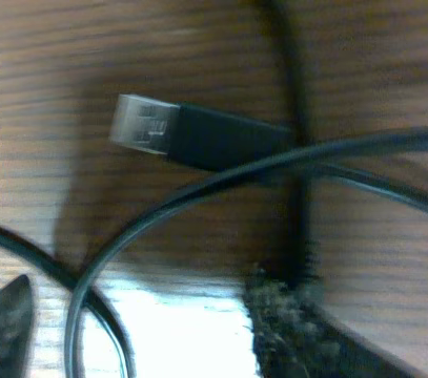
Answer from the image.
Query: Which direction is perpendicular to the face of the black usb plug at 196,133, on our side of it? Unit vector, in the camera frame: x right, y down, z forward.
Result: x=-0.02, y=0.19, z=-0.98
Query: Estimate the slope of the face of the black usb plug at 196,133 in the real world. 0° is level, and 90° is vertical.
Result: 3 degrees
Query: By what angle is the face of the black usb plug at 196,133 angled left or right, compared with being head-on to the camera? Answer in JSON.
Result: {"direction": "left", "degrees": 4}
